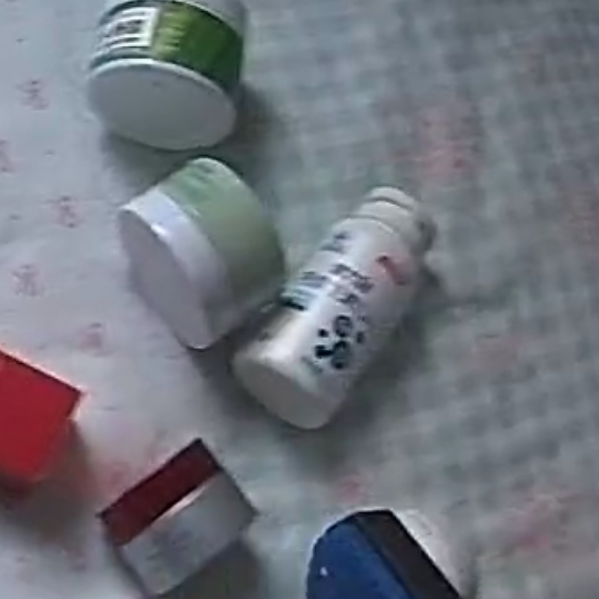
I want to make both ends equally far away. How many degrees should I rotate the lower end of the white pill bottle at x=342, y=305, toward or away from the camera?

turn it 28 deg away from the camera

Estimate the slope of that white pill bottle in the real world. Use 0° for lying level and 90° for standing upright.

1 deg

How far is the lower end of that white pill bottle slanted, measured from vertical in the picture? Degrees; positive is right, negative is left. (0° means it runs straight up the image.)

-33

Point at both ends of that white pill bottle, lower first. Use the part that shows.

x=270, y=411 and x=410, y=196

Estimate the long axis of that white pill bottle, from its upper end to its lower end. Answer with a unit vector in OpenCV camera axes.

[-0.51, 0.73, -0.45]

